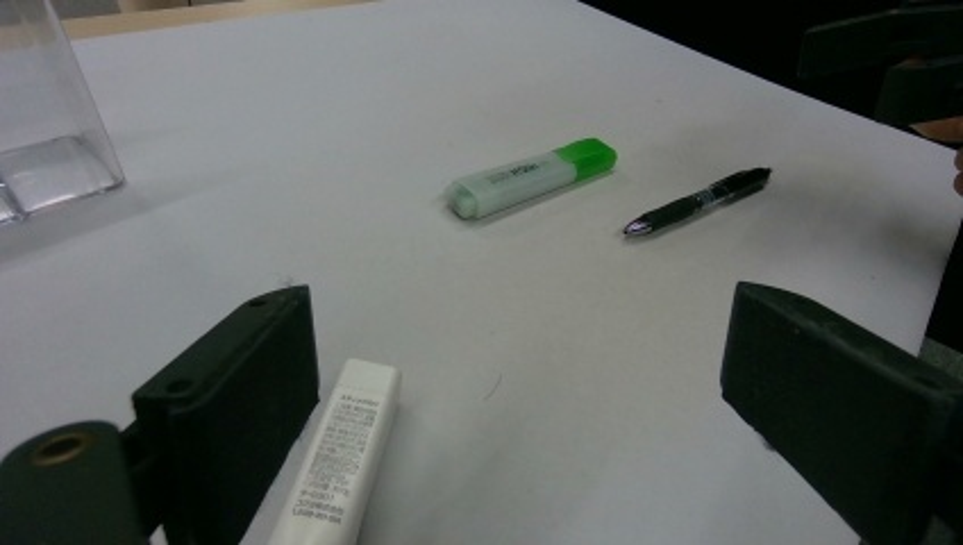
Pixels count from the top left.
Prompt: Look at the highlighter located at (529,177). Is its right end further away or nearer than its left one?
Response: Further away

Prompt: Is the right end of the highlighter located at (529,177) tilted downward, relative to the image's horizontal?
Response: No

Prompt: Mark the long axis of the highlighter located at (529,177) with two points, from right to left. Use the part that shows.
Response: (615,148) and (448,205)

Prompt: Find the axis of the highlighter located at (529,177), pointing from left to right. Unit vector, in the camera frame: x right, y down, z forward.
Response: x=0.77, y=-0.35, z=0.54

